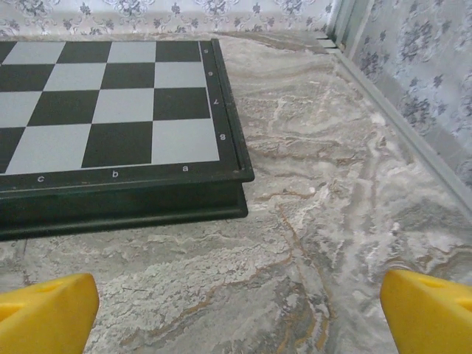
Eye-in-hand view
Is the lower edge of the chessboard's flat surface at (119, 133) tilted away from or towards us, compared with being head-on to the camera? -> towards
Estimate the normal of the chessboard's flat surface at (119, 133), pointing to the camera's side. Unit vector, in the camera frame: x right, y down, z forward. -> [0.07, -0.64, -0.76]
